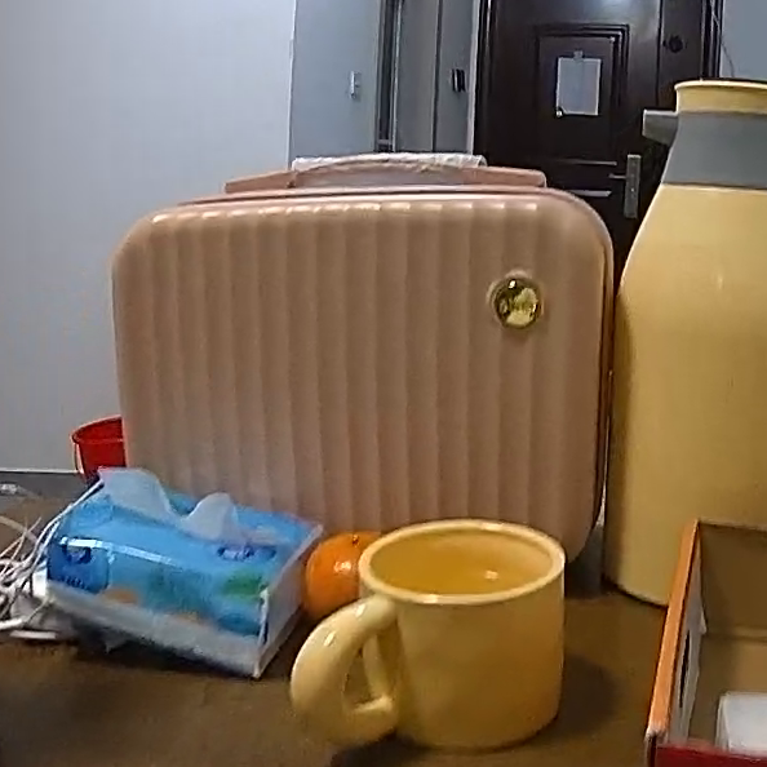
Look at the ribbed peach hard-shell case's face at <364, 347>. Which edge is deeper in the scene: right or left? the left edge
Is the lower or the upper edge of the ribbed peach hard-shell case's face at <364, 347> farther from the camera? the lower edge
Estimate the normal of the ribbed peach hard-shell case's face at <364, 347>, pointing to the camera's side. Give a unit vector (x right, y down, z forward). [-0.25, 0.19, -0.95]
